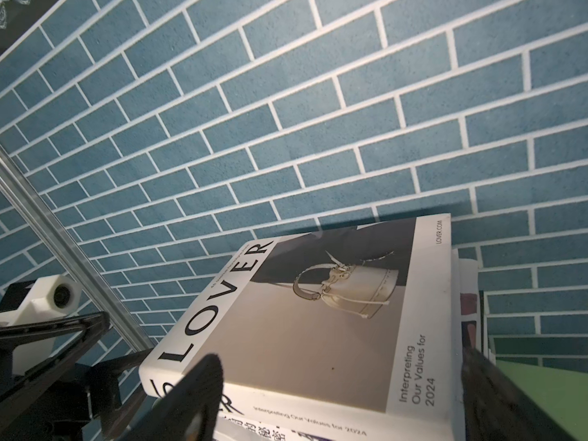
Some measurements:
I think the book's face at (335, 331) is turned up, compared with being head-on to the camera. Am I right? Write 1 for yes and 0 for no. 1
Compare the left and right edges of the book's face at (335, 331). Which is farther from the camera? The left edge
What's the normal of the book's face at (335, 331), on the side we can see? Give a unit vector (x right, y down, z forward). x=-0.36, y=-0.81, z=-0.46
